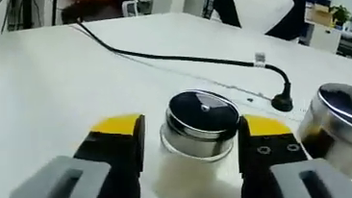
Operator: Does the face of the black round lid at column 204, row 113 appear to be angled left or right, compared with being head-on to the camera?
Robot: right
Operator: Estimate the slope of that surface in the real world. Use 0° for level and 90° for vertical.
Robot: 5°
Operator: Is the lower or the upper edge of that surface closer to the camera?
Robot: the lower edge
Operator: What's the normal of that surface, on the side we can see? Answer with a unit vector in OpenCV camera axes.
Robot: x=0.12, y=-0.78, z=-0.61
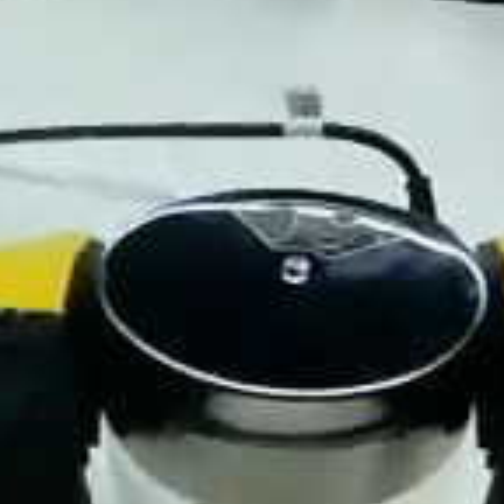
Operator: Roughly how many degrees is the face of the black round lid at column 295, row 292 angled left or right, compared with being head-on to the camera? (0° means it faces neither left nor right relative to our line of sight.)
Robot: 5° right
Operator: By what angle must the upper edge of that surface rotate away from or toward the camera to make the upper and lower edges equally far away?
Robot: turn it 50° toward the camera
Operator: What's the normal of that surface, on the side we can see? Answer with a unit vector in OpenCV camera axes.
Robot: x=0.03, y=-0.80, z=-0.60
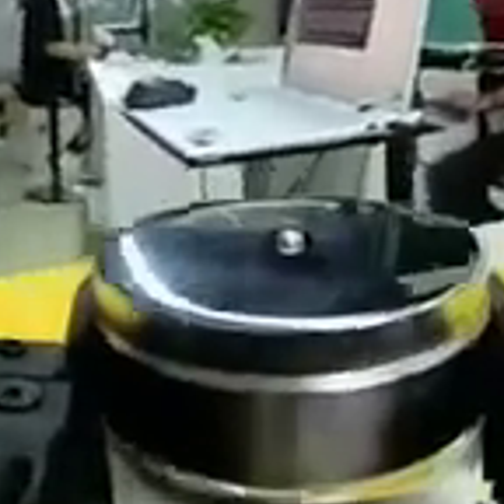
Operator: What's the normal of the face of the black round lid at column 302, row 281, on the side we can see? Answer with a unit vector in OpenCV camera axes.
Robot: x=-0.03, y=-0.90, z=-0.43
